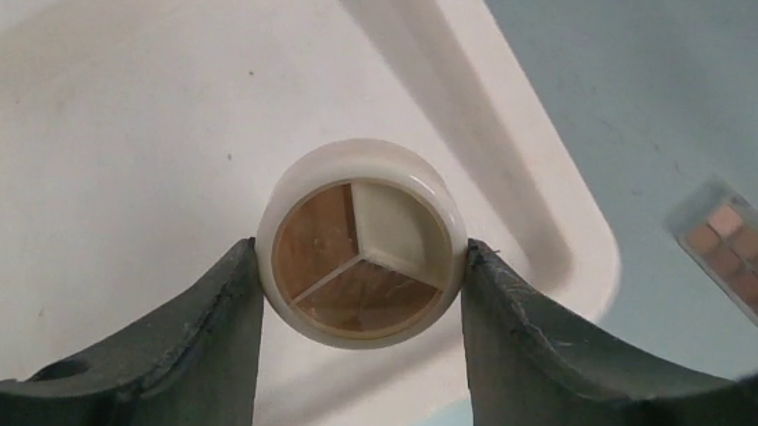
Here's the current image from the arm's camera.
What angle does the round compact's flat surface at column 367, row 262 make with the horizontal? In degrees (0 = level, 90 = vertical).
17 degrees
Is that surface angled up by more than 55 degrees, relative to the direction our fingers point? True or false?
False
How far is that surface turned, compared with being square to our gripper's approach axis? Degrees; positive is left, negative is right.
3
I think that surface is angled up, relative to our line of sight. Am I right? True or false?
False
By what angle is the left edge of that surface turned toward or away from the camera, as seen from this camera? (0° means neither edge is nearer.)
Away from the camera by 2 degrees
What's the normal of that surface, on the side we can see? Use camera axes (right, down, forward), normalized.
x=-0.02, y=0.15, z=-0.99
